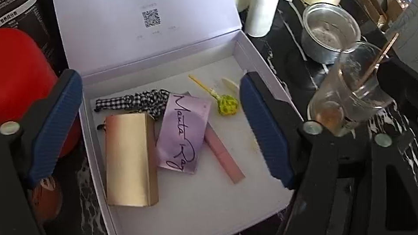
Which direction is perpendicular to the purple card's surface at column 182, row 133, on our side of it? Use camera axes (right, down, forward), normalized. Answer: (0.06, -0.14, -0.99)
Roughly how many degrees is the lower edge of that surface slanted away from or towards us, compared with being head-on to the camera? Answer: towards by 5 degrees
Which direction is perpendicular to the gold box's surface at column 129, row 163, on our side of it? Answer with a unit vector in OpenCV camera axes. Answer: (-0.01, -0.19, -0.98)
